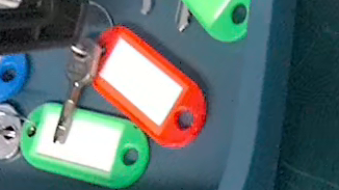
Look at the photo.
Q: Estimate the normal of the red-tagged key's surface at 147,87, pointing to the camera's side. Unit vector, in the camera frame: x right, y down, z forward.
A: [-0.41, -0.26, -0.87]
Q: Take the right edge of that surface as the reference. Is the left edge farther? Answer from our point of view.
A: yes
